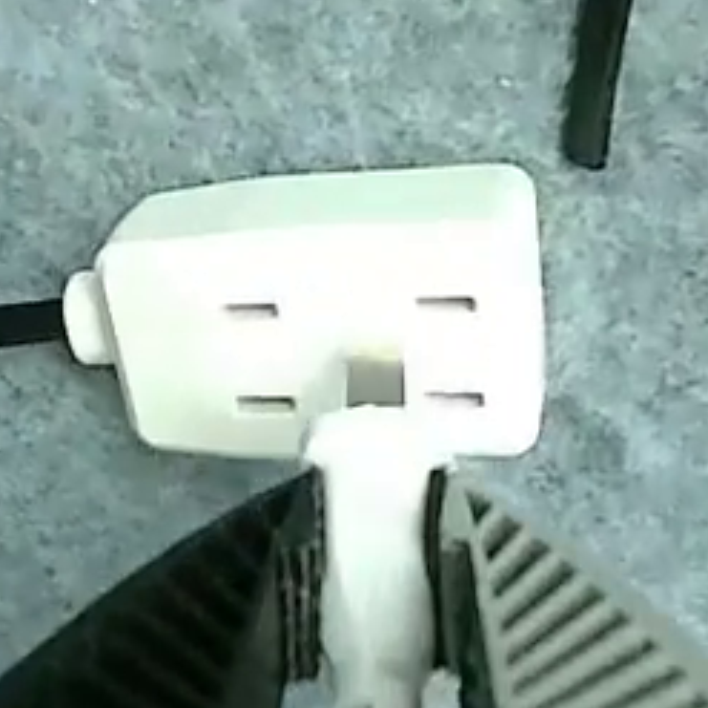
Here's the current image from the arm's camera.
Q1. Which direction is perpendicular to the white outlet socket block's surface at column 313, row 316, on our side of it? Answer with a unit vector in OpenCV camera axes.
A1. (-0.25, 0.47, -0.85)

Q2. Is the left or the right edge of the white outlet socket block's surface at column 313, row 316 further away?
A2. The left edge.

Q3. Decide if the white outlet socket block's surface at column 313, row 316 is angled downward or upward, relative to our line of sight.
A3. Downward.

